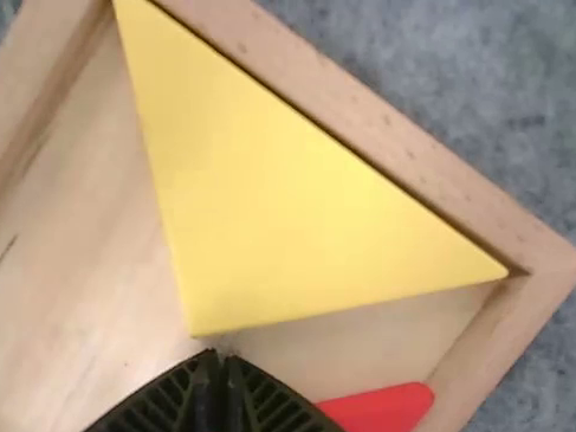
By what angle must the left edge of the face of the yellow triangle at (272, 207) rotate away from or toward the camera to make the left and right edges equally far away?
turn it away from the camera by 2°
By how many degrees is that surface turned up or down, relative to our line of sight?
down by 6°
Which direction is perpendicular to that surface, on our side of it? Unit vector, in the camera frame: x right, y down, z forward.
(0.06, 0.12, -0.99)
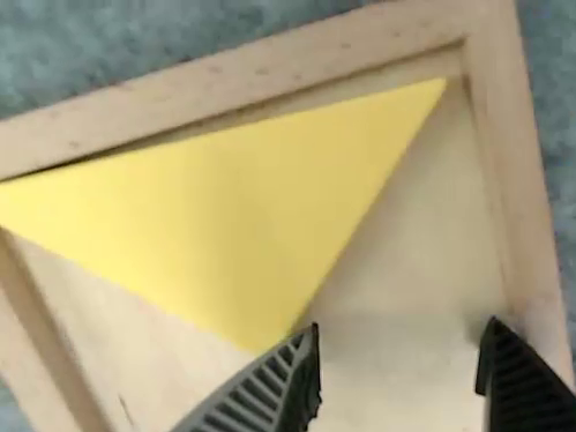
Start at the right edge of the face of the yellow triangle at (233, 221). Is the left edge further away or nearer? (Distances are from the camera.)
further away
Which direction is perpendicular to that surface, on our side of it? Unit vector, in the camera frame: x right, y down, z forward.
(-0.09, 0.24, -0.97)
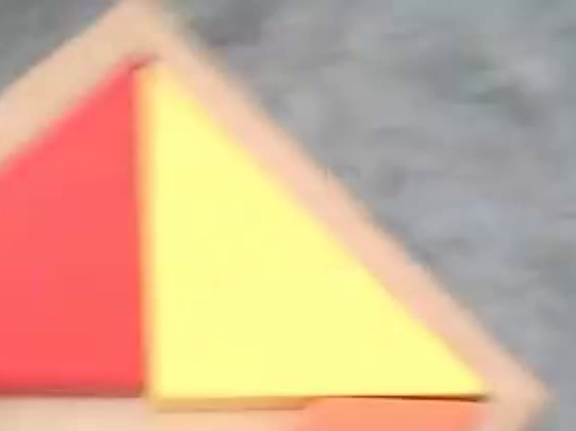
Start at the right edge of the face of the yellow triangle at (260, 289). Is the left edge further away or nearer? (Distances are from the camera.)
nearer
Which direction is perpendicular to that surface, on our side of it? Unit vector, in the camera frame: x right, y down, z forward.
(0.30, -0.44, -0.85)
